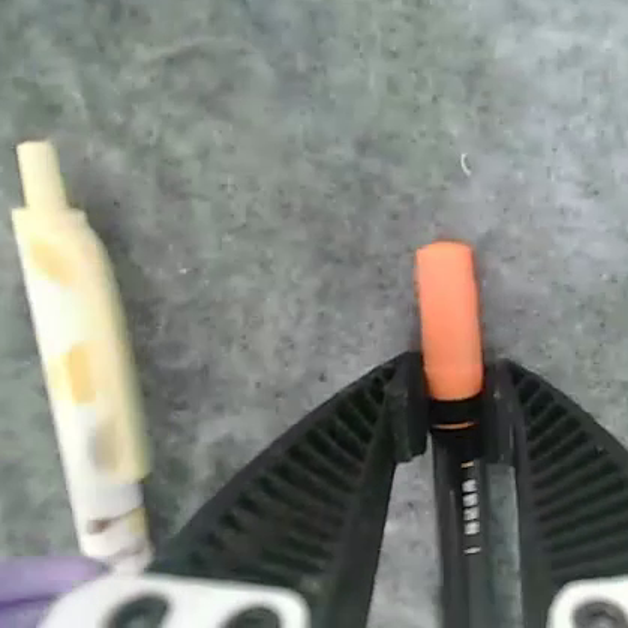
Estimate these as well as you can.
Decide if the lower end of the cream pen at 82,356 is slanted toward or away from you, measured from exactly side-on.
away
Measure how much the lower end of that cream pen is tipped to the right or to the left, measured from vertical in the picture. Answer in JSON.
{"direction": "right", "degrees": 11}
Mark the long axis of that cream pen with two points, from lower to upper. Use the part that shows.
124,572 and 42,141
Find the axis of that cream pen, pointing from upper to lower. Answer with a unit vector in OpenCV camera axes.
(0.15, 0.98, 0.14)
